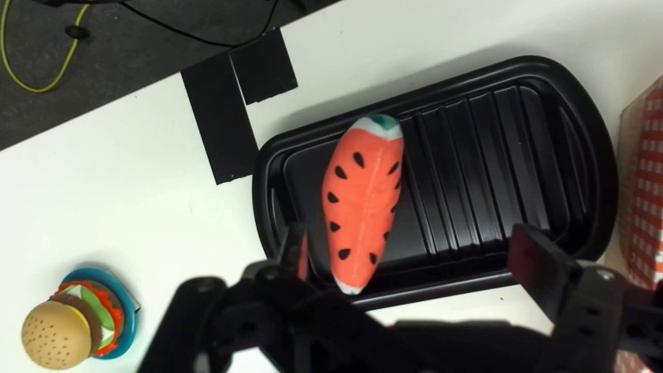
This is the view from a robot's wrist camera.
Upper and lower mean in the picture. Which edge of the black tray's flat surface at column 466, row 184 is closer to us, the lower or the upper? The upper edge.
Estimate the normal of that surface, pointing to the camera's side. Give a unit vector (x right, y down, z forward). (-0.25, 0.16, -0.95)
